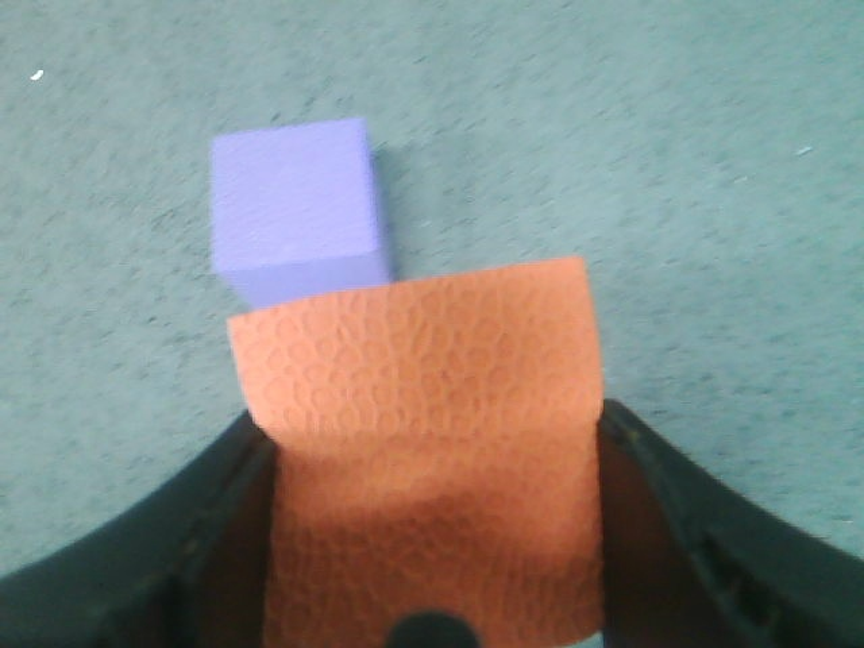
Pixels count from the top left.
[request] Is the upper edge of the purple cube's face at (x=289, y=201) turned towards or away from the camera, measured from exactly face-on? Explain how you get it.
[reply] Normal (right, down, forward): [-0.06, -0.35, -0.93]
Result: Away
